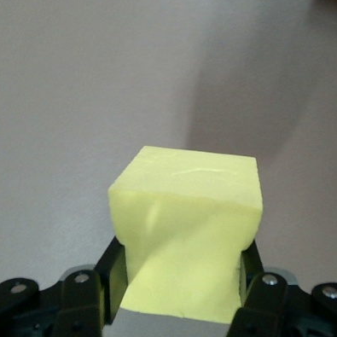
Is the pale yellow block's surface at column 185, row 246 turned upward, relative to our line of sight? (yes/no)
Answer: no
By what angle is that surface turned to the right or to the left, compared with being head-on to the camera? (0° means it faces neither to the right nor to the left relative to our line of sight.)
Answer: left by 8°
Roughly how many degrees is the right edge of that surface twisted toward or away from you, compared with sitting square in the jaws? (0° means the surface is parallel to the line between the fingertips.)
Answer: toward by 4°
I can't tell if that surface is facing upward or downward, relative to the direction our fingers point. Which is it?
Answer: down
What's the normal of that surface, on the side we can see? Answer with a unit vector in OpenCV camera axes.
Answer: (-0.17, 0.34, -0.92)
